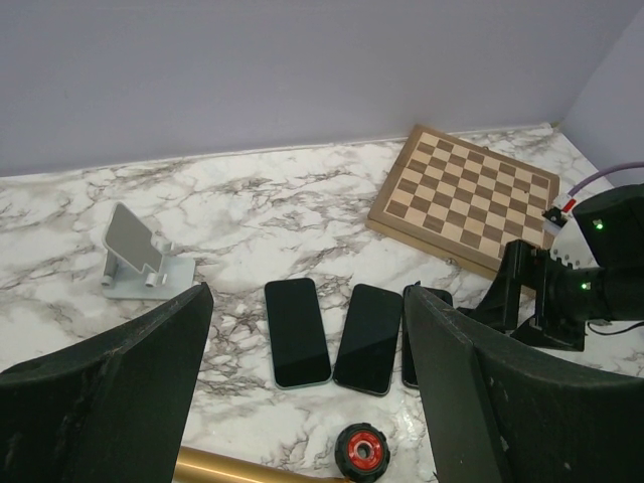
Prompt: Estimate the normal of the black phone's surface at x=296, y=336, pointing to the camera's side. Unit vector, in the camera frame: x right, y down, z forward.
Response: (0.10, -0.60, -0.79)

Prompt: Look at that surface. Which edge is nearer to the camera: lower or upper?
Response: lower

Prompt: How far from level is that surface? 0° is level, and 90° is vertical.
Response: 1 deg

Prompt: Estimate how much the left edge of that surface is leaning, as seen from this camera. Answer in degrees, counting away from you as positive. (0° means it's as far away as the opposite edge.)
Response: -3

